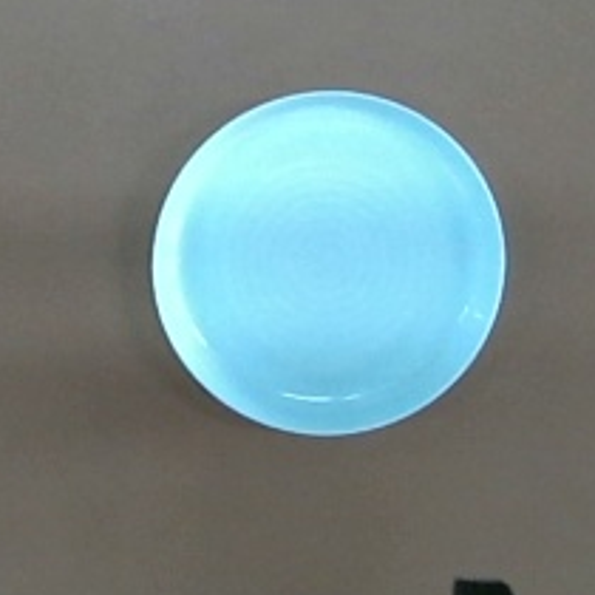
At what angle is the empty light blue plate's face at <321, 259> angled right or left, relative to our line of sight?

Right by 6 degrees

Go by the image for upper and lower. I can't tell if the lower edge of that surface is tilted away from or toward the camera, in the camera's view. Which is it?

Away from the camera

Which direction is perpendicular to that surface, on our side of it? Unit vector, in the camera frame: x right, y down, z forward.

x=0.08, y=0.24, z=-0.97

